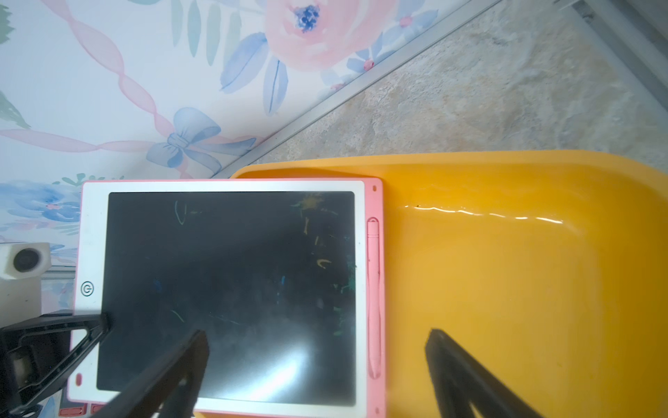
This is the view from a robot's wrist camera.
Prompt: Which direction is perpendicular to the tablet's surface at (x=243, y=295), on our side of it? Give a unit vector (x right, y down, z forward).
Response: x=-0.01, y=-0.06, z=-1.00

